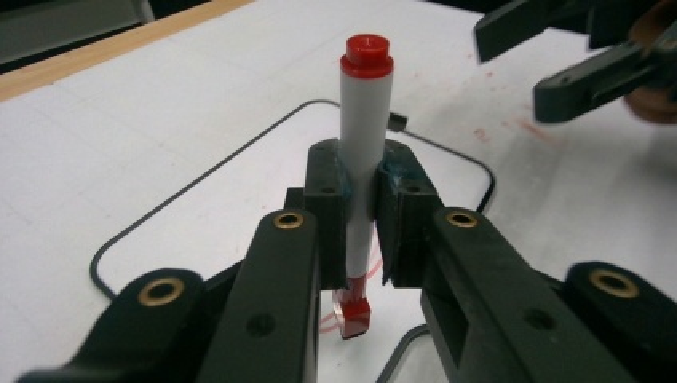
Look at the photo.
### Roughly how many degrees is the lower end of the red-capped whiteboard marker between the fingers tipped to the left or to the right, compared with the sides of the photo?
to the left by 3 deg

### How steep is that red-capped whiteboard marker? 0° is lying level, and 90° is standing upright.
73 deg

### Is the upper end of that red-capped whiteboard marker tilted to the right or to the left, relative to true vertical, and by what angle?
to the left by 3 deg

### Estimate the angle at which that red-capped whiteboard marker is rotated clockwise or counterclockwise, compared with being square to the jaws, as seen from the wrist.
clockwise by 1 deg

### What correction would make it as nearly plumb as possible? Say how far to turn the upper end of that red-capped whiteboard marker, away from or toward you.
turn it toward me by 17 deg

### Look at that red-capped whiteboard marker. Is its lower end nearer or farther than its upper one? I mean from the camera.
farther

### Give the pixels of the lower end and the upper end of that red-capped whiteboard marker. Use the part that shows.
(353, 338) and (368, 34)

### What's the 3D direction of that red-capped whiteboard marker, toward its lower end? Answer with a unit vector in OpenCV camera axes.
x=-0.01, y=0.87, z=0.49

